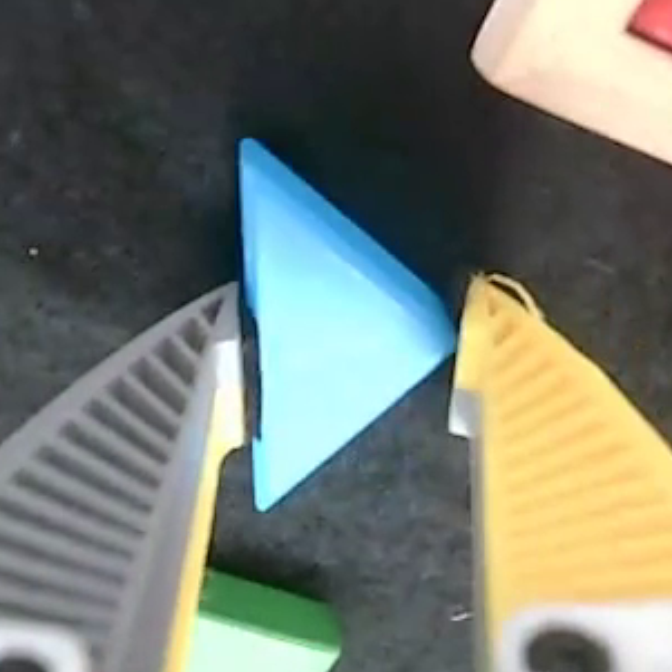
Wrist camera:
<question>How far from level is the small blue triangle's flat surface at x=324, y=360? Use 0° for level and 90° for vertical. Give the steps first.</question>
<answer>Normal (right, down, forward): (0.04, 0.59, -0.80)
Up: (0.10, 0.59, -0.80)
Result: 3 deg</answer>
